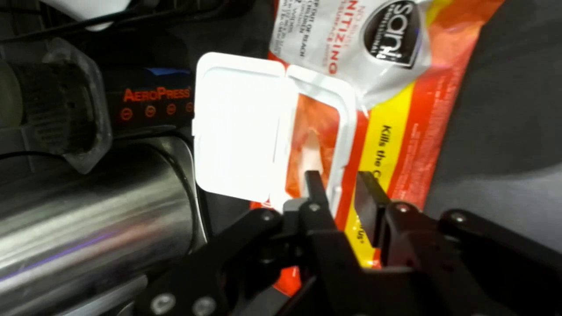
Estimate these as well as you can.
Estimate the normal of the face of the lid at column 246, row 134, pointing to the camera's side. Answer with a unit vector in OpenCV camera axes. [0.18, 0.41, -0.90]
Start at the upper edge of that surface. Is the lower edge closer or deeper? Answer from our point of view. deeper
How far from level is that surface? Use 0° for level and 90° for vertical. 43 degrees
